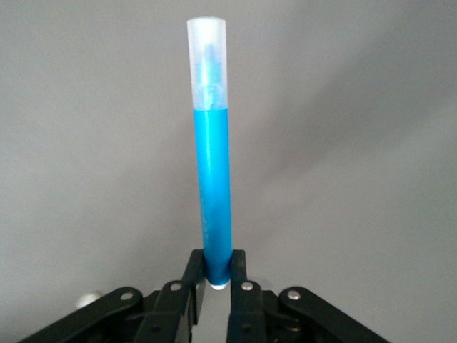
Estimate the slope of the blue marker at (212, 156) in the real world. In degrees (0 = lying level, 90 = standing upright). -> 0°
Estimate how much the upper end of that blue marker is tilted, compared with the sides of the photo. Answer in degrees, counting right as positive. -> -4
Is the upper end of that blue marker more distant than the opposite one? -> Nope
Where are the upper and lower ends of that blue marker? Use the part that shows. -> (203, 17) and (220, 289)
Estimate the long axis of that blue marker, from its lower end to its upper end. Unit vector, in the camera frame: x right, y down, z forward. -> [-0.04, -0.93, -0.36]
